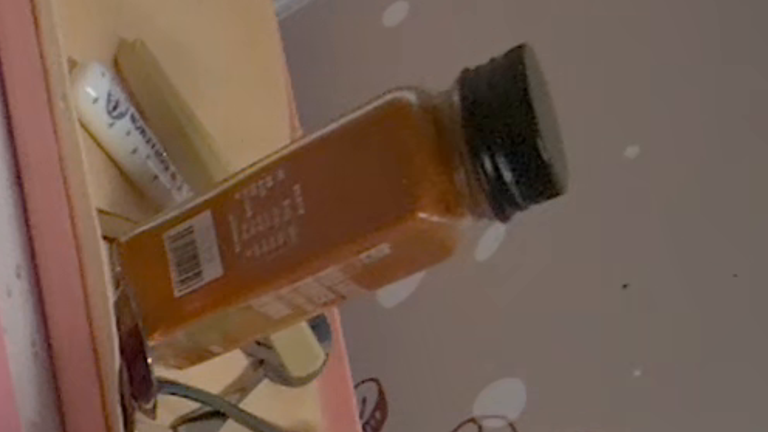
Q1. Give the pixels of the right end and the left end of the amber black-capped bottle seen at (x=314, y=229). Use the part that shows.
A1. (x=555, y=117) and (x=122, y=319)

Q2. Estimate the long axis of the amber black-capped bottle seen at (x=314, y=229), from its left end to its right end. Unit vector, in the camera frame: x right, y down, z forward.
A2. [0.93, -0.35, -0.14]

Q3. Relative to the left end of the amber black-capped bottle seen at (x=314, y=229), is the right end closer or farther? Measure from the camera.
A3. closer

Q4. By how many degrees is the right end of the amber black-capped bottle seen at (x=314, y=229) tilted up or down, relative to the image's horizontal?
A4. 25° up

